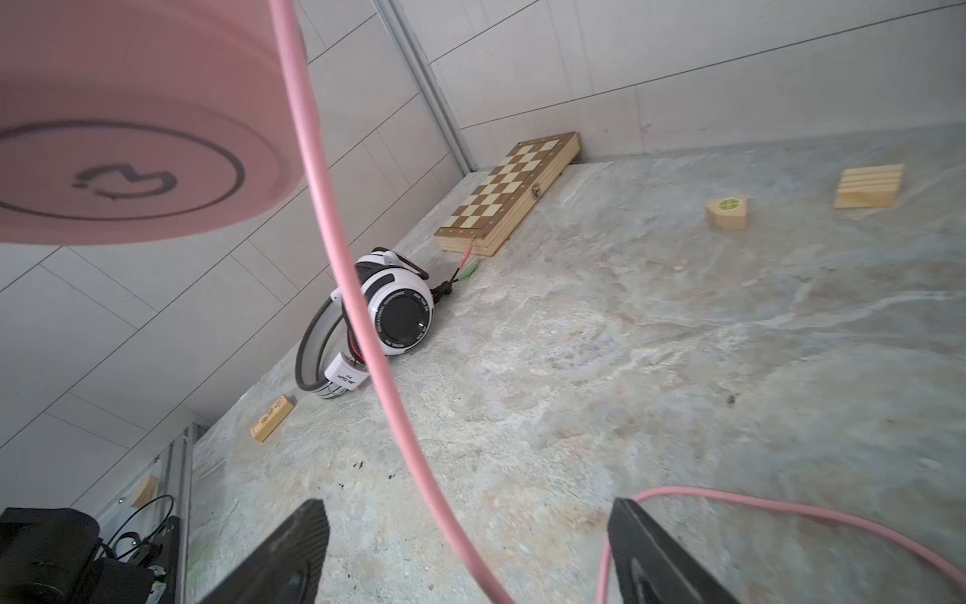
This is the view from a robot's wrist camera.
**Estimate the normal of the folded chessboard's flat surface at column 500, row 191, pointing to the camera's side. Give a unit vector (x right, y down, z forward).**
[-0.43, -0.68, -0.59]

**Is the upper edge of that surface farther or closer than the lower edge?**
Farther

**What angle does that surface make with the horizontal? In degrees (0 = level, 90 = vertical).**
1 degree

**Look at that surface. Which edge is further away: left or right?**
Left

